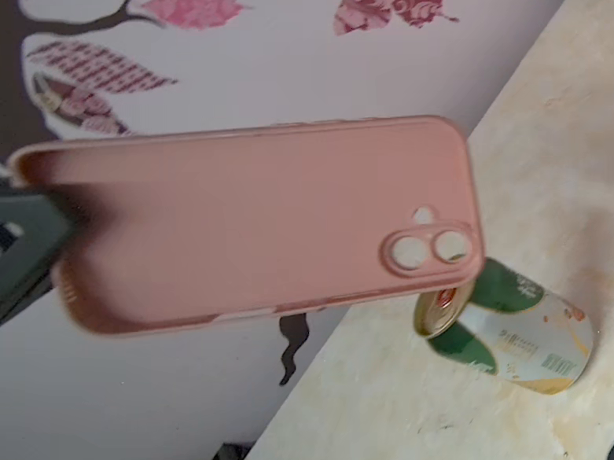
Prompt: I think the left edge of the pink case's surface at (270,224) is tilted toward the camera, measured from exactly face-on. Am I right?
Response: No

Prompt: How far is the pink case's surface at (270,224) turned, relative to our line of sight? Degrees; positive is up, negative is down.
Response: -21

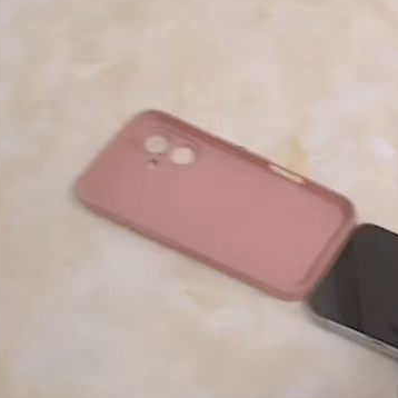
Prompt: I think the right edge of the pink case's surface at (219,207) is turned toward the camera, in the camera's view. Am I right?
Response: Yes

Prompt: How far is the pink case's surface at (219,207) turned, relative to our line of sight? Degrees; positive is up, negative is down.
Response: 42

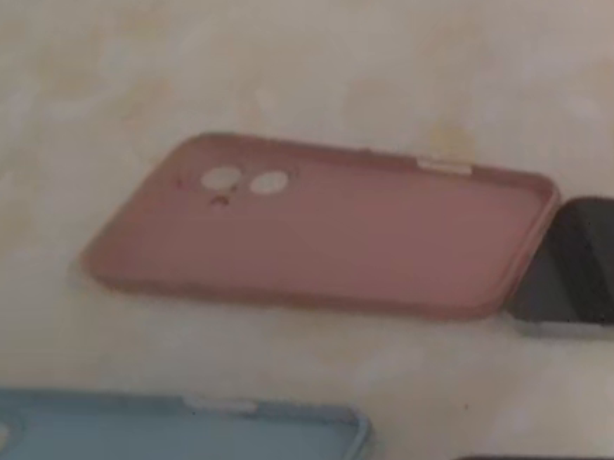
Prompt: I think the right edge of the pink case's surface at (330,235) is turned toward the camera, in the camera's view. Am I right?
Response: Yes

